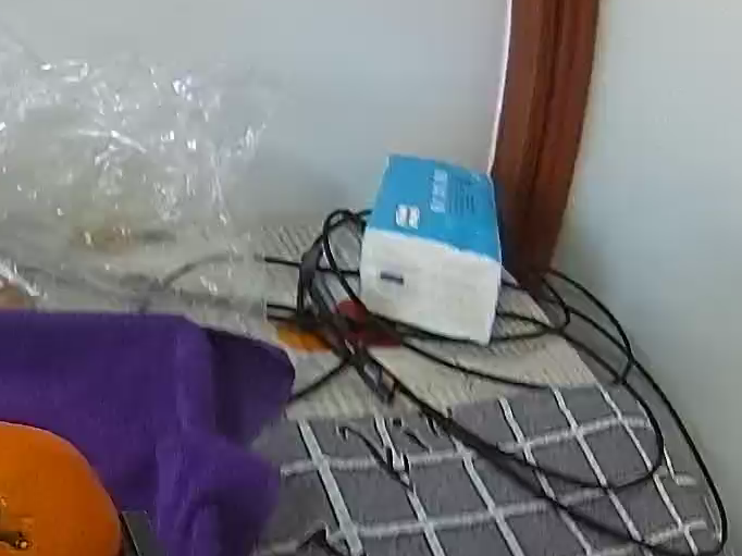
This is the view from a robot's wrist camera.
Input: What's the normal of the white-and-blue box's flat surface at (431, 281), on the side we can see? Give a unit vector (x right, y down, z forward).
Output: [-0.16, 0.41, -0.90]
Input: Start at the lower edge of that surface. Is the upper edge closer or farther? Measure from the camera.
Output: Closer.
